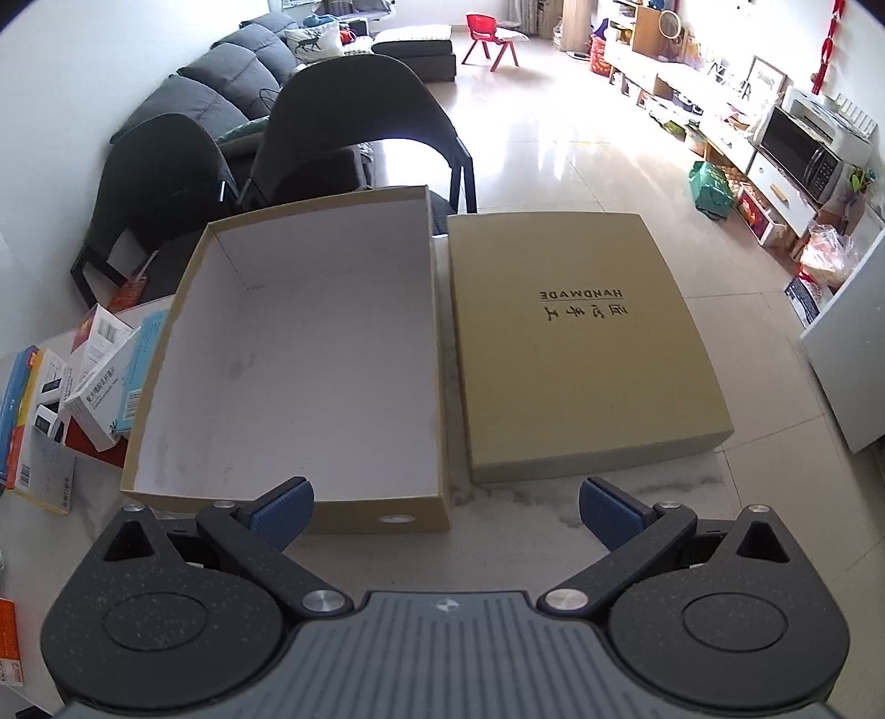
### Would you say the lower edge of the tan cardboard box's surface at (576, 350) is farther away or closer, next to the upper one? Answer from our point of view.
closer

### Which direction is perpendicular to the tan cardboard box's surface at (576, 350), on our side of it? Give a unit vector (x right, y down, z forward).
(-0.06, -0.52, -0.85)

